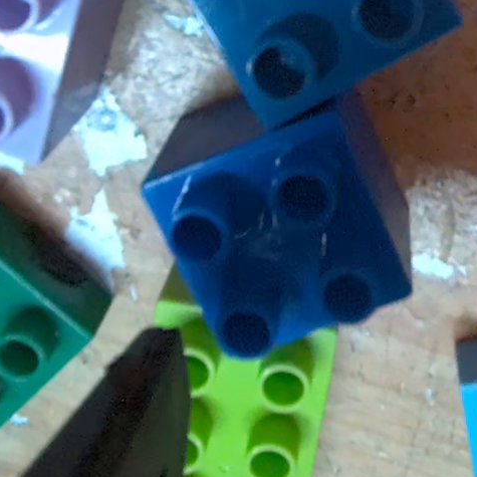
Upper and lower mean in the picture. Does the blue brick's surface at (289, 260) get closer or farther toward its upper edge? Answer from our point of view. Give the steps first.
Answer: Normal (right, down, forward): [-0.32, 0.47, -0.82]
Result: closer
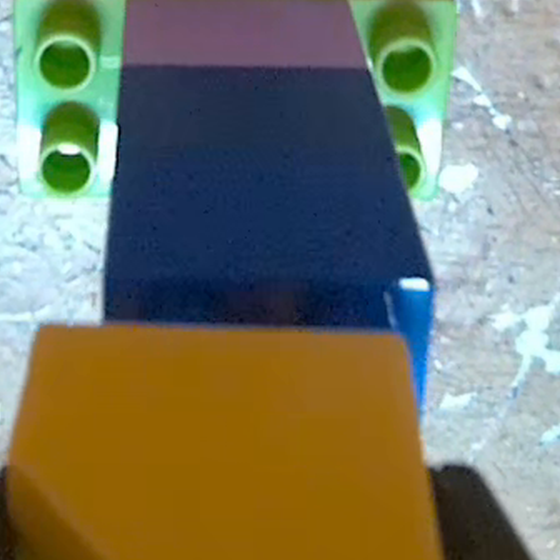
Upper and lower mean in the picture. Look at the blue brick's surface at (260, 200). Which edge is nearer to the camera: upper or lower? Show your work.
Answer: Normal (right, down, forward): [0.04, -0.80, -0.60]
Result: lower
